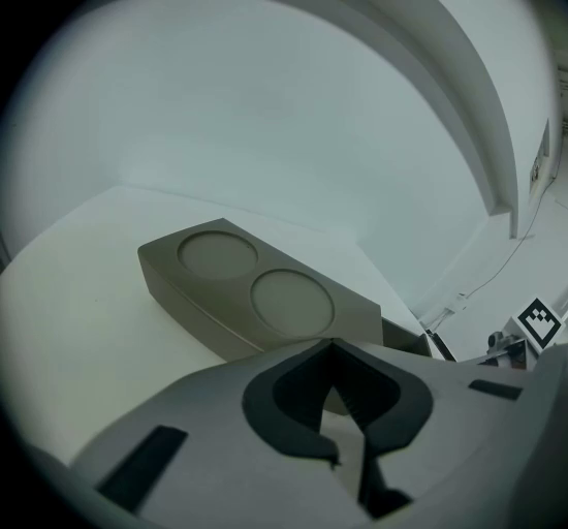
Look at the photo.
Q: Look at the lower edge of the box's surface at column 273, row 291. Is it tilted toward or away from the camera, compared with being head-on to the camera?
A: Toward the camera
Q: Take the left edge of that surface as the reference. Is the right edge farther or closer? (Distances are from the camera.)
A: Farther
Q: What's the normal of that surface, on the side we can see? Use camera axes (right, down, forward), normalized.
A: [0.27, -0.74, -0.62]
